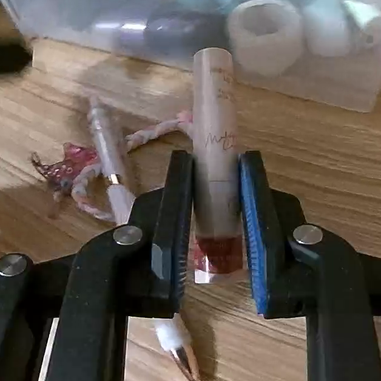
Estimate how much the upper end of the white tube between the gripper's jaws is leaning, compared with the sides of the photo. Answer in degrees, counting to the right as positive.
-2

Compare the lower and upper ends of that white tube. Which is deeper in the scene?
Upper

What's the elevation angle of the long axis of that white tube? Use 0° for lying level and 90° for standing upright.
12°

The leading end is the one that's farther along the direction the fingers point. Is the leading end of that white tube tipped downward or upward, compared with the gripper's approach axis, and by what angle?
Up by 44°

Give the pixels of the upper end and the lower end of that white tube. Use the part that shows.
column 211, row 48 and column 220, row 282

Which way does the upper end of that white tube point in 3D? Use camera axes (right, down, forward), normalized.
(-0.01, -0.97, 0.23)

